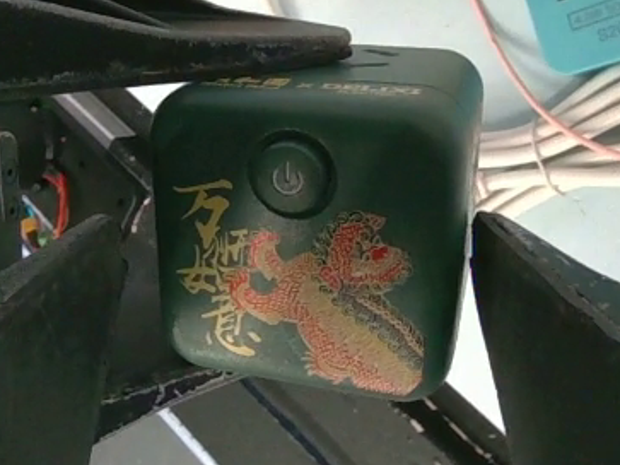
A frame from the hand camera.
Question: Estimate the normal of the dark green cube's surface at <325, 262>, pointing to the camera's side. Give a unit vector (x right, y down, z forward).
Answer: [-0.27, 0.37, -0.89]

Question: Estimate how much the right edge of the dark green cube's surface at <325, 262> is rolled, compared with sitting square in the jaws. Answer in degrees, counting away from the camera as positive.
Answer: -16

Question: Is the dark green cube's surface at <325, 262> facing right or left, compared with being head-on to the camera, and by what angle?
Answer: 16° left

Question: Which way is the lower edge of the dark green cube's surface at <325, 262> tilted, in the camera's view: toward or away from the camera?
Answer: away

